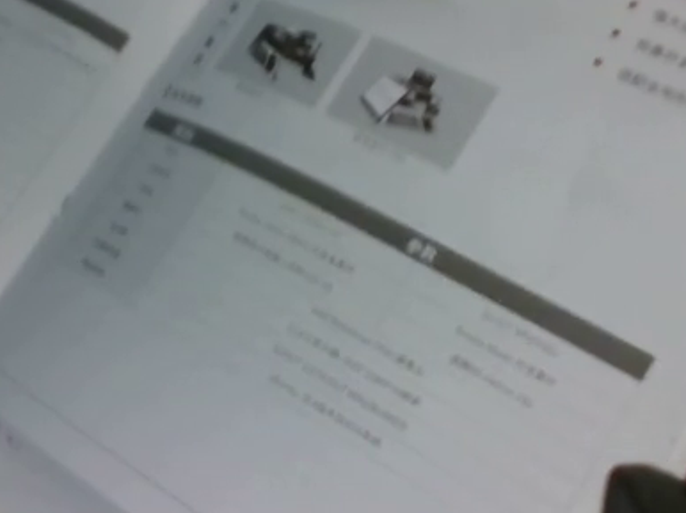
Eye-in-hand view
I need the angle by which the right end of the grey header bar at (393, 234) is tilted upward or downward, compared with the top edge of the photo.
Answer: Downward by 28 degrees.
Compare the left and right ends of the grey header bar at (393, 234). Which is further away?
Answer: The left end.
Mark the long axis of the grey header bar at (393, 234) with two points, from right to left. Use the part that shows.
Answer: (649, 368) and (153, 109)
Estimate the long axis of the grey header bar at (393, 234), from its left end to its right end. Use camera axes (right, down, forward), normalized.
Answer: (0.81, 0.45, -0.38)
